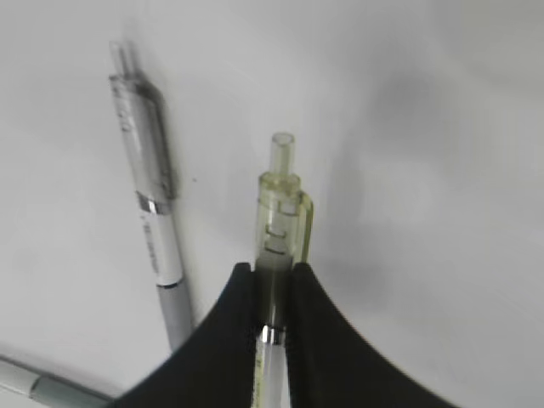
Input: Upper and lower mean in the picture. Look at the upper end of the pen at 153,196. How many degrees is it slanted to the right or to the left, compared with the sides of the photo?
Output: left by 11 degrees
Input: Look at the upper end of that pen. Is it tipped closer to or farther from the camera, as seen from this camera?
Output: closer
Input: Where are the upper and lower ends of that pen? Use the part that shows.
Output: 123,42 and 182,347
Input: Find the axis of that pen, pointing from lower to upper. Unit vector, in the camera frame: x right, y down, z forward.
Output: [-0.09, -0.93, -0.36]
